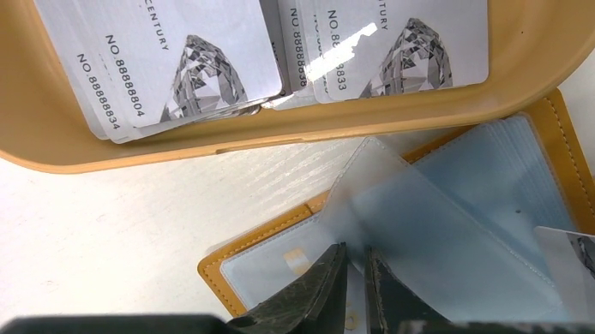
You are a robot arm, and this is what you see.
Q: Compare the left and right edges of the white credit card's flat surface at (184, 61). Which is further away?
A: left
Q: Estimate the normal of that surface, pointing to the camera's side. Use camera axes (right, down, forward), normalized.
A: x=-0.25, y=0.28, z=-0.93
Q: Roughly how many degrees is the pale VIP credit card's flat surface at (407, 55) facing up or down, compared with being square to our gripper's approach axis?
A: 30 degrees up
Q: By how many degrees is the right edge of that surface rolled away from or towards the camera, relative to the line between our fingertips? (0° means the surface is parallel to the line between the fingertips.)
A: 3 degrees towards
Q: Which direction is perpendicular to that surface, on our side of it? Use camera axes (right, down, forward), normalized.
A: x=-0.25, y=0.26, z=-0.93
